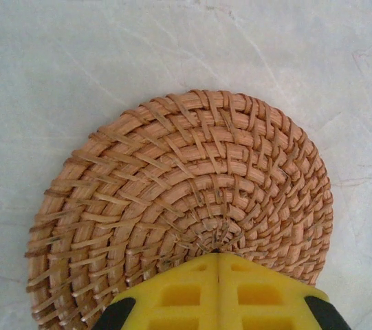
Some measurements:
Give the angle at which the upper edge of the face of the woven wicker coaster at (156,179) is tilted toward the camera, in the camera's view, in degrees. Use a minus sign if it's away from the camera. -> 15
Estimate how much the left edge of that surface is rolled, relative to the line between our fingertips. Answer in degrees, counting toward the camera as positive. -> 19
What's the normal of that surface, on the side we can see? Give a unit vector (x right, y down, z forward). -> x=0.23, y=0.21, z=-0.95
